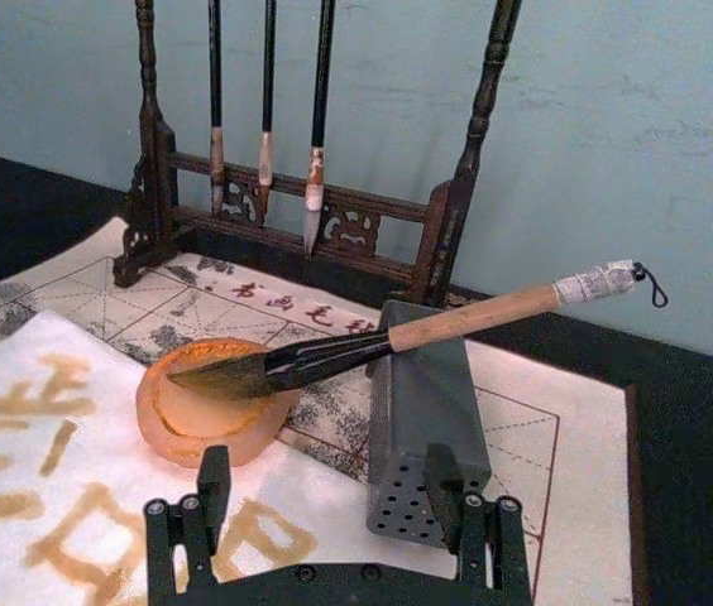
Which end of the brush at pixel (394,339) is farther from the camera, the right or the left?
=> the left end
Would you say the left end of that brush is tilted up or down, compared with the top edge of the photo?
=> down
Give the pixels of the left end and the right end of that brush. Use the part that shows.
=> (172,398) and (647,269)
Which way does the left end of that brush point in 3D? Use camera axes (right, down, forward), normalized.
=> [-0.92, 0.28, 0.28]
